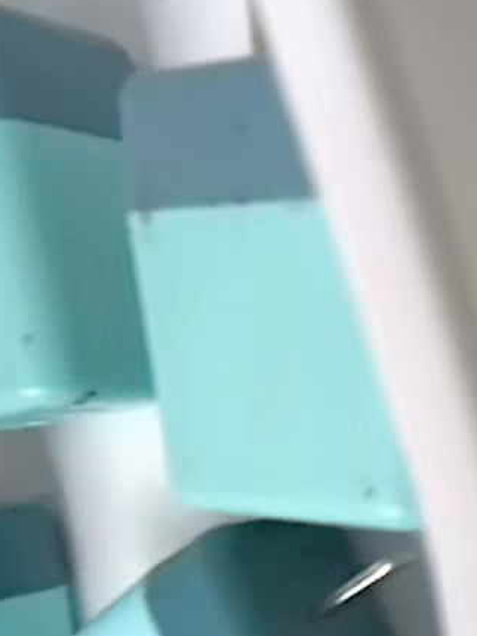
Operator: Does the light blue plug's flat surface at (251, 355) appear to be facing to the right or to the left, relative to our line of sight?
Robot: To the left
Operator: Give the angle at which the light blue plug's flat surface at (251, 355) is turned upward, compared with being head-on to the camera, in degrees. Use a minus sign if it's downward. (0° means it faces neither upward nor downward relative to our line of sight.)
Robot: -4
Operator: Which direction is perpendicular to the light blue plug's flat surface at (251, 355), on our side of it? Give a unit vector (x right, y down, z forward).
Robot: [-0.69, 0.03, -0.73]
